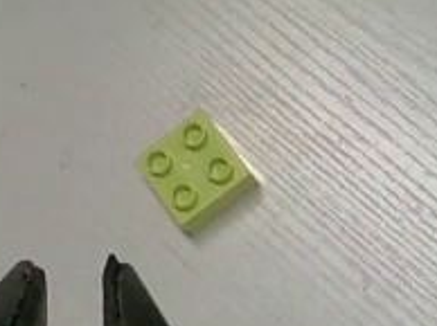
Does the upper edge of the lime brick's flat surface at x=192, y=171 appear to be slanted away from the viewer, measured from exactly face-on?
yes
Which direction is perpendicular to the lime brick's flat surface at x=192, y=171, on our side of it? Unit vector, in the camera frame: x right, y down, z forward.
x=-0.20, y=-0.22, z=-0.95
